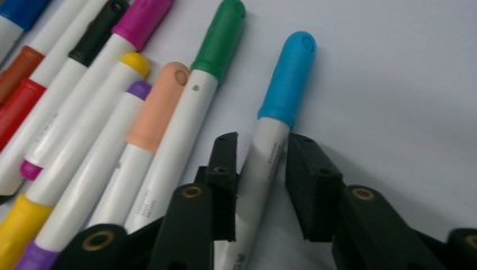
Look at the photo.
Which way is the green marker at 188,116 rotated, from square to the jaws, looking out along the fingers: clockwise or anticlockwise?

Clockwise.

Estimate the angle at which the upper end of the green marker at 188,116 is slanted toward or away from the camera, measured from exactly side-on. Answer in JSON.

{"direction": "away", "degrees": 13}

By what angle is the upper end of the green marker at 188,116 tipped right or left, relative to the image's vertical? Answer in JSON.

{"direction": "right", "degrees": 23}

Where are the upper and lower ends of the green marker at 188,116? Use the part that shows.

238,0 and 137,235

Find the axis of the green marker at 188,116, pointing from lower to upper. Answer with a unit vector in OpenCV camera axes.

[0.35, -0.92, 0.18]

